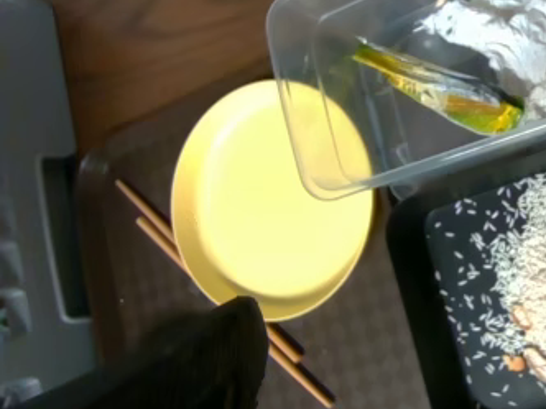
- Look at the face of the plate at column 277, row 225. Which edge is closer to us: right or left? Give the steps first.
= Normal (right, down, forward): [-0.63, 0.01, -0.77]
Result: right
